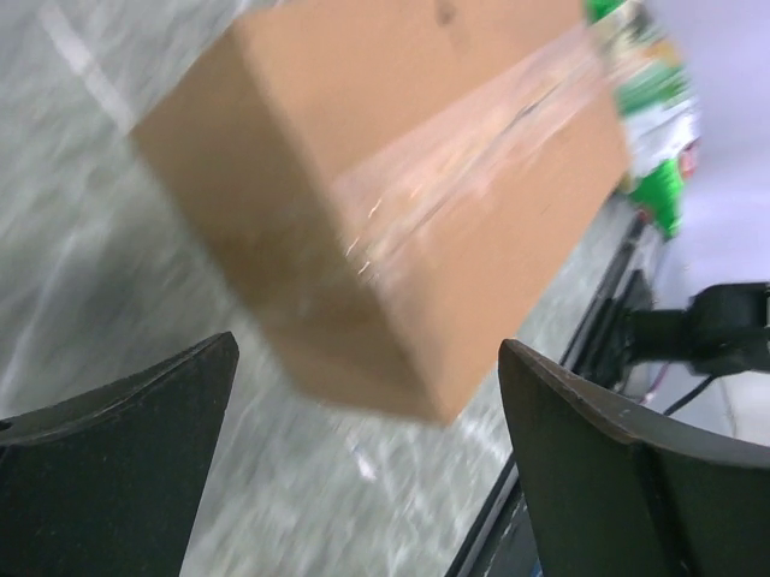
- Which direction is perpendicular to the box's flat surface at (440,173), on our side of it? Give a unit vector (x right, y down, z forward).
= x=0.68, y=-0.07, z=-0.73
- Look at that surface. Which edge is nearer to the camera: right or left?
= Left.
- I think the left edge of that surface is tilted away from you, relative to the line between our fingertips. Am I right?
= Nope.
